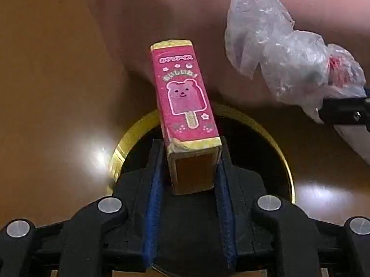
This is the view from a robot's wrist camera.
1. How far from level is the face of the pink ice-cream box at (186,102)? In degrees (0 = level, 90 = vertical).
10 degrees
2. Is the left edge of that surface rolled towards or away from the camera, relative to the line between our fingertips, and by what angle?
0 degrees
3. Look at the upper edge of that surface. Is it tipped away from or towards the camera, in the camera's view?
away
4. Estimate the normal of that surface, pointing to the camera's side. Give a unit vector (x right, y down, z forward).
(0.02, -0.45, -0.89)
